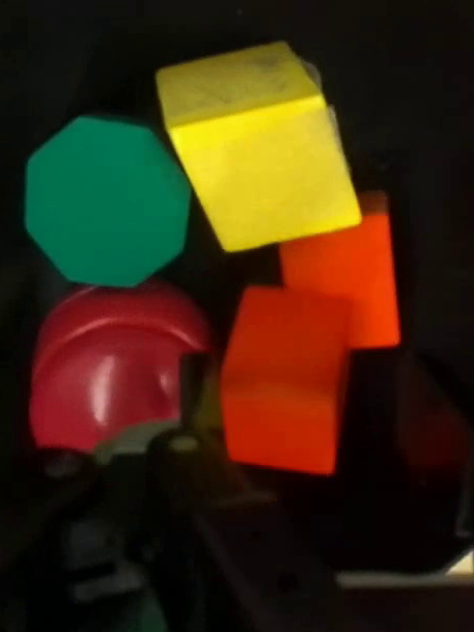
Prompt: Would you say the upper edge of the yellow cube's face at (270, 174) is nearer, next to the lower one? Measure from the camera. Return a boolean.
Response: True

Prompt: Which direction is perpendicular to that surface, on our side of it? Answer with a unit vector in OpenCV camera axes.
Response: x=0.14, y=0.55, z=-0.83

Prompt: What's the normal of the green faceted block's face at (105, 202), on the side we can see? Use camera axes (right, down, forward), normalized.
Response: x=0.06, y=0.38, z=-0.92

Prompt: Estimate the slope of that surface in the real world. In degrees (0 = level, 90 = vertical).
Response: 4°

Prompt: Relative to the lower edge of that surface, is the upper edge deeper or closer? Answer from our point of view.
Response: Closer

